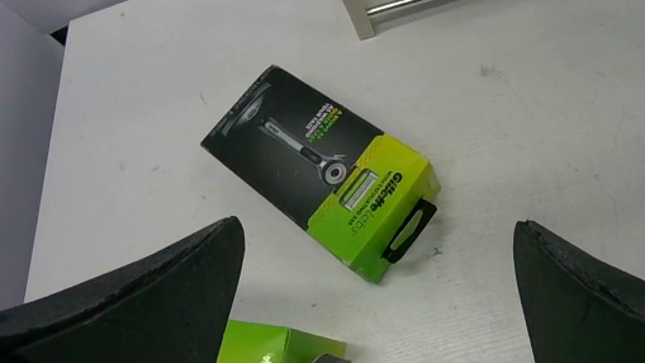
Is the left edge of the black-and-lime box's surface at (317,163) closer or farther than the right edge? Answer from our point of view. Farther
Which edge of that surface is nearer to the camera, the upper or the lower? Lower
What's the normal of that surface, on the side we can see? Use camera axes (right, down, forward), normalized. x=-0.36, y=-0.38, z=-0.85
